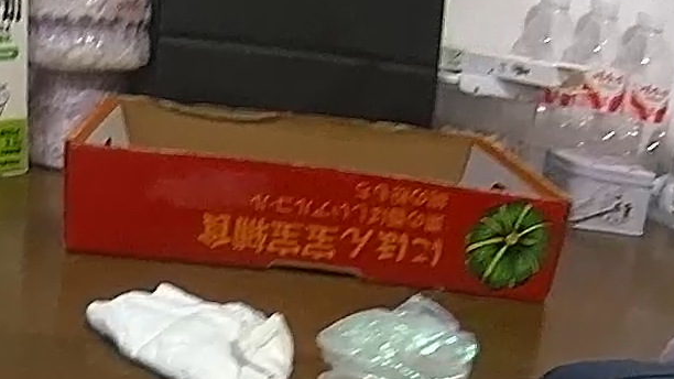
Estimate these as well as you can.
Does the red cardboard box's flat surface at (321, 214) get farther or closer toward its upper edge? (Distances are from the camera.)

Closer.

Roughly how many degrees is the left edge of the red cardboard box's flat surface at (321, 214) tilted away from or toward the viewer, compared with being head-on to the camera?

5° toward.

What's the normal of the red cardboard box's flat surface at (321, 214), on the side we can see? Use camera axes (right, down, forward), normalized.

x=0.11, y=0.28, z=-0.95

